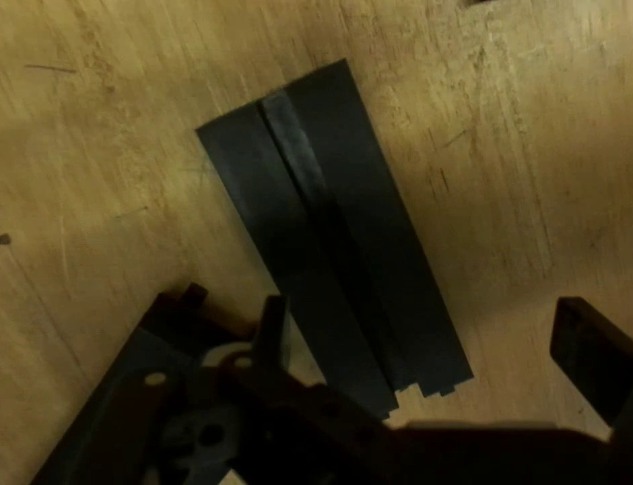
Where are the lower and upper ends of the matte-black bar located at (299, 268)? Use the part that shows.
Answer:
(377, 421) and (221, 116)
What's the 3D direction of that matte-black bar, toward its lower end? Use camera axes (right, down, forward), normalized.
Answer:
(0.42, 0.86, 0.28)
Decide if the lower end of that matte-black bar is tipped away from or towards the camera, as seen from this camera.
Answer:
away from the camera
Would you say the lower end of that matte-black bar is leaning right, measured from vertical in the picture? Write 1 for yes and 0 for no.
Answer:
1
